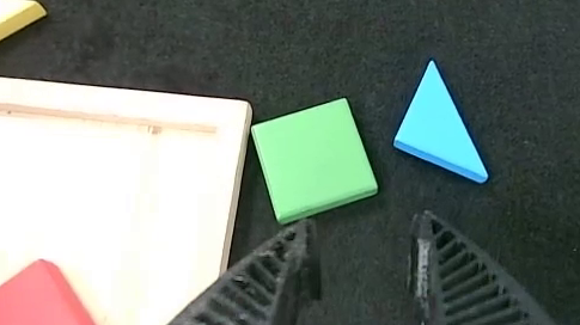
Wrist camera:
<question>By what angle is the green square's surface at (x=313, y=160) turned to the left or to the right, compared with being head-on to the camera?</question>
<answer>6 deg to the left</answer>
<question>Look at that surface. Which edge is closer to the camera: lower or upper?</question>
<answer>the lower edge</answer>
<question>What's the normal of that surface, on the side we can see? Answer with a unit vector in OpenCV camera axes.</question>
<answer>(-0.14, -0.33, -0.94)</answer>
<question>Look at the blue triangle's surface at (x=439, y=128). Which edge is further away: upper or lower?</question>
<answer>the upper edge</answer>
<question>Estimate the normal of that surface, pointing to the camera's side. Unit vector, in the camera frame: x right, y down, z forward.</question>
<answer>(-0.13, -0.29, -0.95)</answer>
